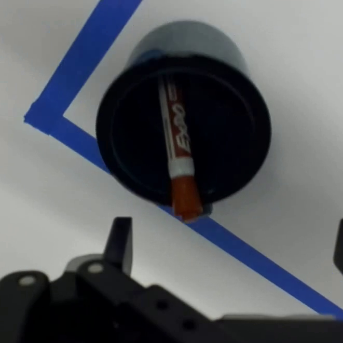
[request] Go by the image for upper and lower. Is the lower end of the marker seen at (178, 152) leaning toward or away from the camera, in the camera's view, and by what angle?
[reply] toward the camera by 15°
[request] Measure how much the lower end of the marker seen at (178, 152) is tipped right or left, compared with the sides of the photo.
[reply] right by 9°
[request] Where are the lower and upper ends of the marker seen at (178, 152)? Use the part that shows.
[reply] (189, 222) and (167, 80)
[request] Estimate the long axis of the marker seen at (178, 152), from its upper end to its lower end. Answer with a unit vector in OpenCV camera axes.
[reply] (0.14, 0.97, -0.21)
